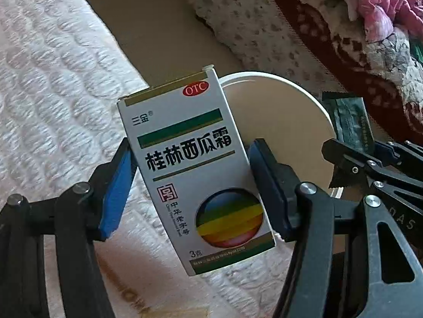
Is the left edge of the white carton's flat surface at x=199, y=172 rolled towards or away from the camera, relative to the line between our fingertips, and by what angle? 0°
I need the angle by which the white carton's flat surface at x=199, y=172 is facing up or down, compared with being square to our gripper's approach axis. 29° up
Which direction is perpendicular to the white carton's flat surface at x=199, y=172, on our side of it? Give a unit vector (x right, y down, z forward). [0.11, 0.08, -0.99]
